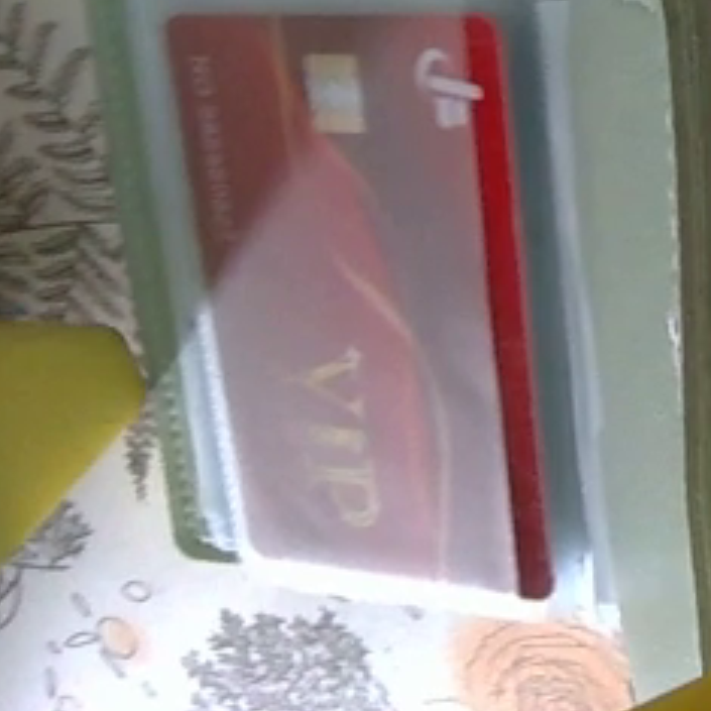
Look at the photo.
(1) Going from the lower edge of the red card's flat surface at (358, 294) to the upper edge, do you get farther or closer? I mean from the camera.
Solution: closer
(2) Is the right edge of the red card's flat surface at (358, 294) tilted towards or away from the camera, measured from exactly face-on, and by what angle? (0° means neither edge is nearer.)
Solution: towards by 43°
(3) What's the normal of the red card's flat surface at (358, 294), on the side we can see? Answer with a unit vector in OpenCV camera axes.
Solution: (-0.64, 0.35, -0.68)
